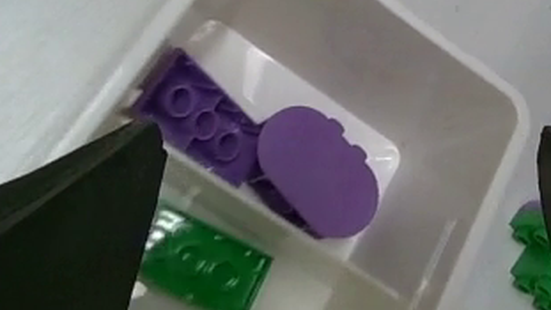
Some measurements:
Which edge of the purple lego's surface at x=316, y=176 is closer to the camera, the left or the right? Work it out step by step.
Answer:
Normal (right, down, forward): x=0.33, y=-0.13, z=-0.94
Result: Left
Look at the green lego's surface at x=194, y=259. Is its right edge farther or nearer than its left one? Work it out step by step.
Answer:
Normal (right, down, forward): x=0.29, y=-0.04, z=-0.96
Result: Farther
